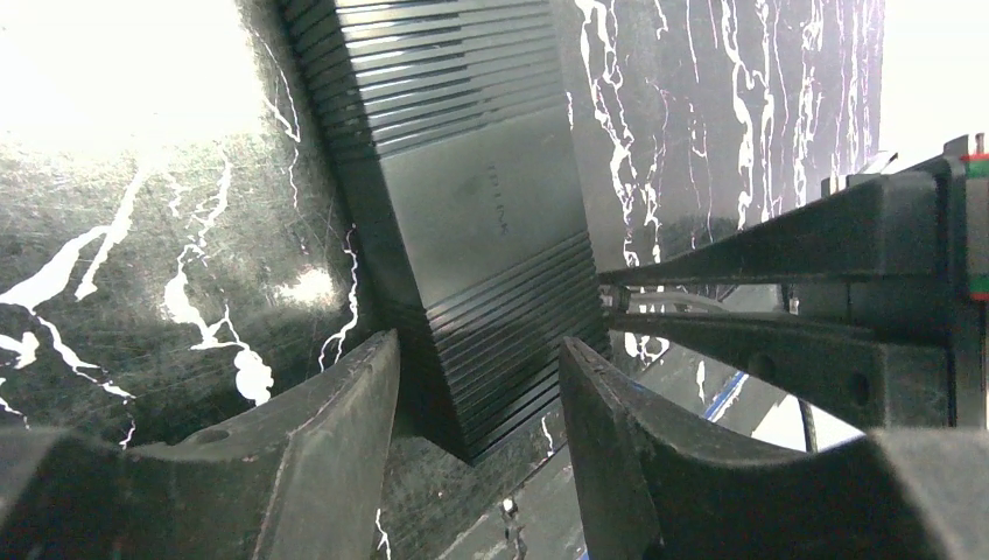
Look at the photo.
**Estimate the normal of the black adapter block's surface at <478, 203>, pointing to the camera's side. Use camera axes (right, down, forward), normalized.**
[0.64, 0.08, -0.76]

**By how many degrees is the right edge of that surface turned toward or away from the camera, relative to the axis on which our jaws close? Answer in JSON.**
{"direction": "away", "degrees": 39}

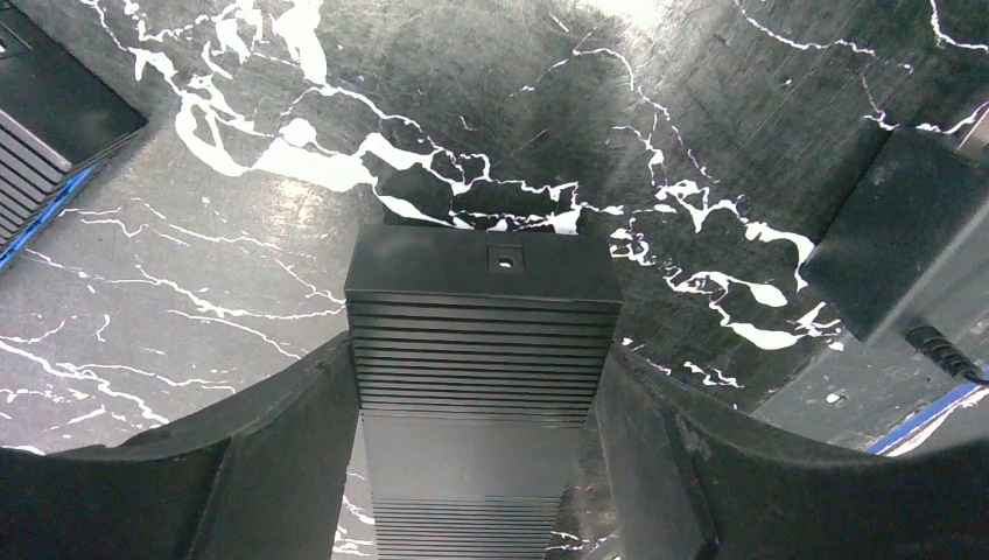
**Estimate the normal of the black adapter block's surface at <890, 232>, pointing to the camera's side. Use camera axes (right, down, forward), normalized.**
[-0.98, -0.10, -0.16]

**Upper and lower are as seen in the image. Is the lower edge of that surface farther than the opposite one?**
Nope.

